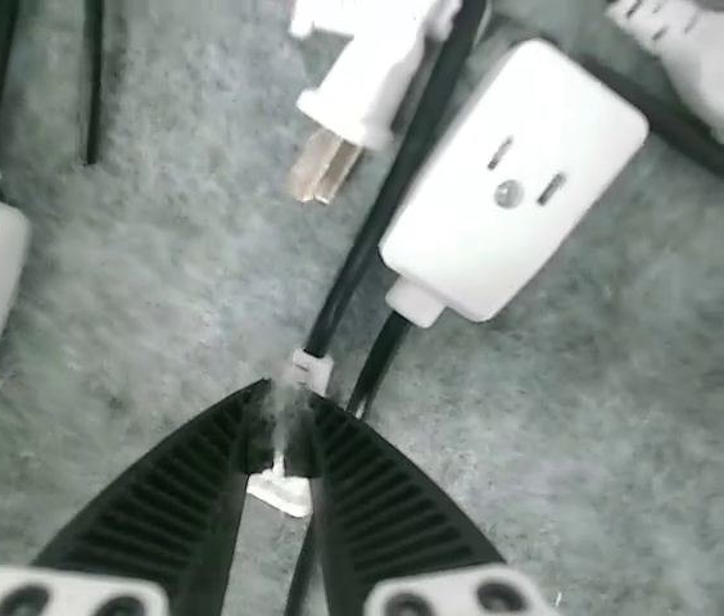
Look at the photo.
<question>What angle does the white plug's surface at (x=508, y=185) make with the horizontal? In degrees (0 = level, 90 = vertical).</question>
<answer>3°</answer>
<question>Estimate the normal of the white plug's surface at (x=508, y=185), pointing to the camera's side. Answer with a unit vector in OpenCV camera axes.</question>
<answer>x=0.01, y=0.27, z=-0.96</answer>
